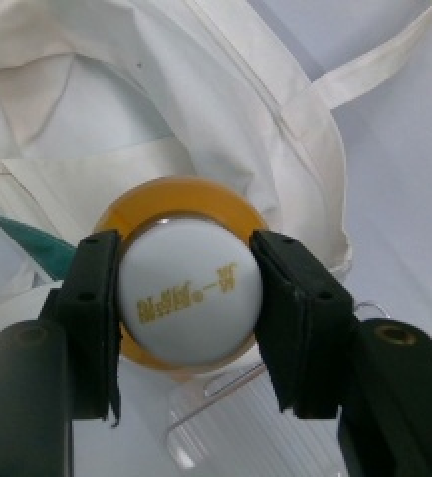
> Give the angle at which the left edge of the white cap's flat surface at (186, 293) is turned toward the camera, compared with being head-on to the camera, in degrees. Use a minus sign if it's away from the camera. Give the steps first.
Normal (right, down, forward): (0.20, 0.02, -0.98)
Result: 7
